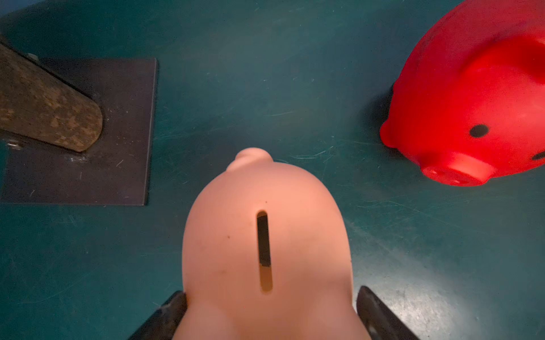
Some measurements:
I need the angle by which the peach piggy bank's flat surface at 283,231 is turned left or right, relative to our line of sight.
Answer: right by 5°
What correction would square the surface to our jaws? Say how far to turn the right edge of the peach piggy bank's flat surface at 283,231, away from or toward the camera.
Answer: turn it toward the camera by 1°
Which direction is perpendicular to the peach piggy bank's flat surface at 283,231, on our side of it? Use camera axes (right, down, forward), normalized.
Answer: x=0.03, y=-0.36, z=-0.93
